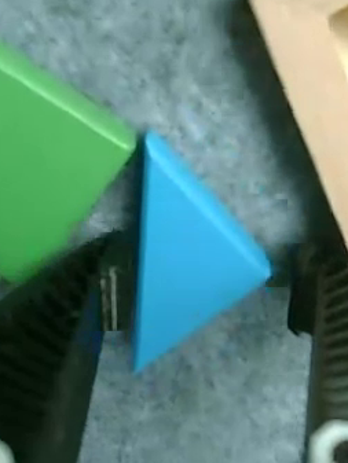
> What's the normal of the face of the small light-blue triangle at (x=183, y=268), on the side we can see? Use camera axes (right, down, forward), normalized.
[0.00, 0.47, -0.88]
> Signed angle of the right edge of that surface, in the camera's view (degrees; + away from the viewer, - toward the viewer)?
1
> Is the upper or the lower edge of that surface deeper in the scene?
the lower edge
